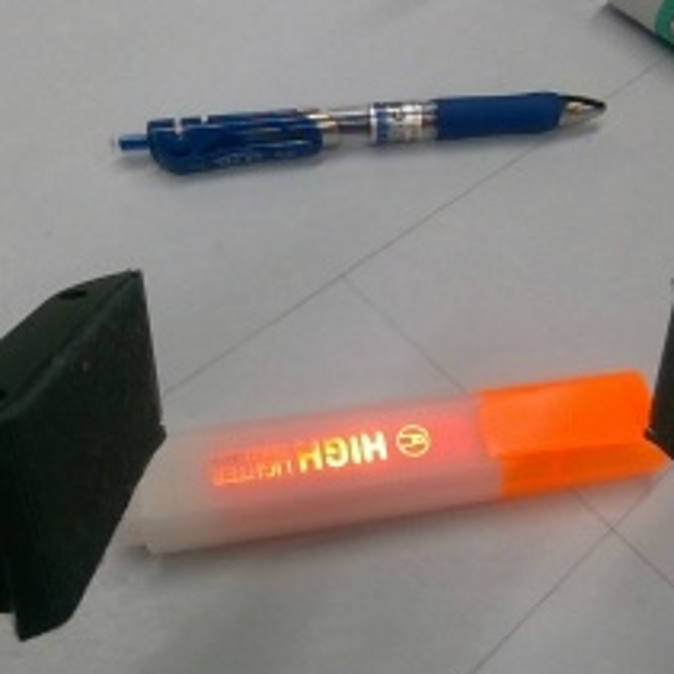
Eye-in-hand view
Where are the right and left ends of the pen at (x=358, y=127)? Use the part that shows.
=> (x=605, y=105) and (x=116, y=150)
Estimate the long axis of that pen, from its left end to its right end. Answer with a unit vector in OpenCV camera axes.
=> x=0.99, y=-0.12, z=0.07
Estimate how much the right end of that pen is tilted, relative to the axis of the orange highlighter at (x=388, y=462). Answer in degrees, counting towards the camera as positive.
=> 0
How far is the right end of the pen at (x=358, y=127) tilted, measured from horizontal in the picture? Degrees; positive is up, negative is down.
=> 5
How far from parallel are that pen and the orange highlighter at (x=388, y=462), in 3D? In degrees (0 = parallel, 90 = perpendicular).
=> 1 deg.
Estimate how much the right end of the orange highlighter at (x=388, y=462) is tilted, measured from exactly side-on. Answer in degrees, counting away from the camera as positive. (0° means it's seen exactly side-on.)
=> 7
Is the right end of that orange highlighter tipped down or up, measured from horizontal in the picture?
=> Up.
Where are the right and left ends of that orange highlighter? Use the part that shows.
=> (x=655, y=419) and (x=125, y=503)
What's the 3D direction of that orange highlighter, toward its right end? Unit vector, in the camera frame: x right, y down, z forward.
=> x=0.99, y=-0.14, z=0.06
